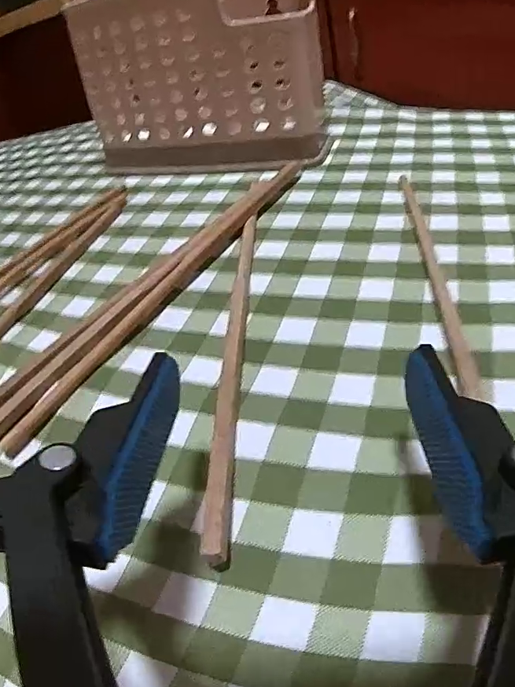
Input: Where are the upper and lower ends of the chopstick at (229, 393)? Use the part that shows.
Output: (250, 215) and (212, 569)
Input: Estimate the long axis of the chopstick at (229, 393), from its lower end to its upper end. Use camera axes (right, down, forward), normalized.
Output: [0.04, -0.68, 0.73]
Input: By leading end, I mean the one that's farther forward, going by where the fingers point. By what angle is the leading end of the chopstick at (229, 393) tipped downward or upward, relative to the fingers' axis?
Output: 16 deg upward
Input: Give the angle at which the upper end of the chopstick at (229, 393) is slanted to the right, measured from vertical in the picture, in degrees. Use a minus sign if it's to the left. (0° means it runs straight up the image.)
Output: 6
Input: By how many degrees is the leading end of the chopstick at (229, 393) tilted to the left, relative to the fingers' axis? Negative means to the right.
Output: 1
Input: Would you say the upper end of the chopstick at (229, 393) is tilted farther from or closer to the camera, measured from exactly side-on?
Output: Farther from the camera
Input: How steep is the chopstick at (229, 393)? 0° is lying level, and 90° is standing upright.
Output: 1 deg
